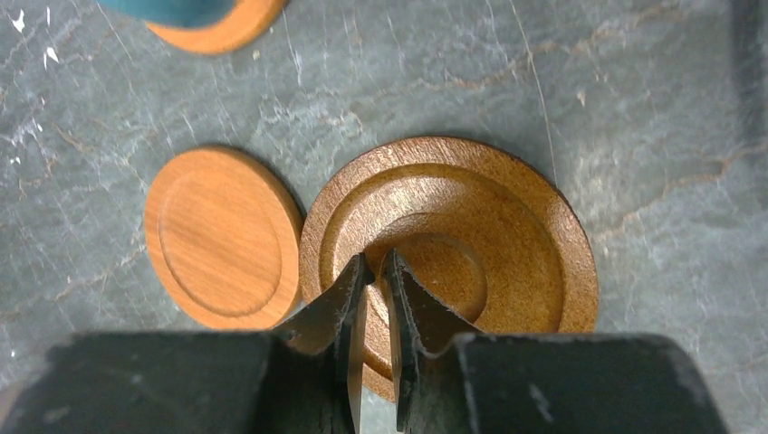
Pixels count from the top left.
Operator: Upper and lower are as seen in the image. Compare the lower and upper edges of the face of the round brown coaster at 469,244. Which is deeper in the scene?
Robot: The lower edge.
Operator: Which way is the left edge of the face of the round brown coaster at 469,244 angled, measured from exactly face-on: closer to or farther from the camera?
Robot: Farther from the camera.
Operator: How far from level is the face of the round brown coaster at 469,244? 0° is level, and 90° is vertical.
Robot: 1°.
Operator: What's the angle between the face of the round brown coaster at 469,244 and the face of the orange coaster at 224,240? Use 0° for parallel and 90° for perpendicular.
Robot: 1°.
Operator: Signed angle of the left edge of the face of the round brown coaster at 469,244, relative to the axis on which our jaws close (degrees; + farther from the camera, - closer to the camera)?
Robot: 20
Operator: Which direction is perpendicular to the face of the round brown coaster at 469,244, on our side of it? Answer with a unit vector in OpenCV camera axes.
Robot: (-0.34, 0.22, -0.91)
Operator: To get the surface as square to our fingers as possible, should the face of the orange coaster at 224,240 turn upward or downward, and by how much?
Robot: Turn it 37° downward.
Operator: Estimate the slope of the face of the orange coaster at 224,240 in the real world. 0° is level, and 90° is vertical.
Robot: 1°.
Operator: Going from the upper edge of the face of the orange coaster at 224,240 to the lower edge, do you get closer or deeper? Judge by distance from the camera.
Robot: Deeper.
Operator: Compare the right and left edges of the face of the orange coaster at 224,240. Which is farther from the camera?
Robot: The left edge.
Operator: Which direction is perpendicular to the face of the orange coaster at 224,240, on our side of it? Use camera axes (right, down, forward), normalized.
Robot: (-0.35, 0.22, -0.91)
